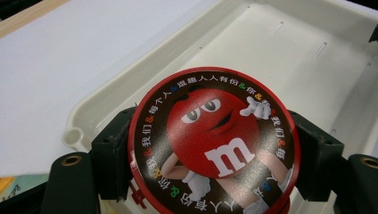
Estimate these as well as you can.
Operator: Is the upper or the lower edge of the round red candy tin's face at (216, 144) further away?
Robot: upper
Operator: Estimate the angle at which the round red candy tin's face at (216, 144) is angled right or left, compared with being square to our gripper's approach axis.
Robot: right by 4°
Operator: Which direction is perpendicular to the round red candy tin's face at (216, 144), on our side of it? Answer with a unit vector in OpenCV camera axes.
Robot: [0.05, -0.41, -0.91]
